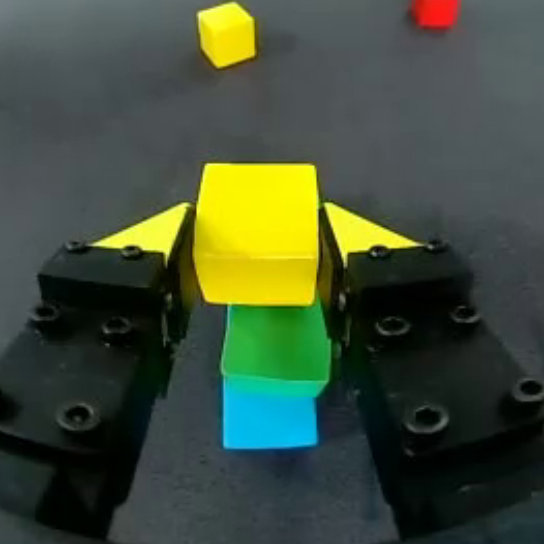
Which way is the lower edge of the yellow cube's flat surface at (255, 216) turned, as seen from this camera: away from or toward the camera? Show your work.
Normal (right, down, forward): x=-0.02, y=-0.59, z=-0.81
Result: Toward
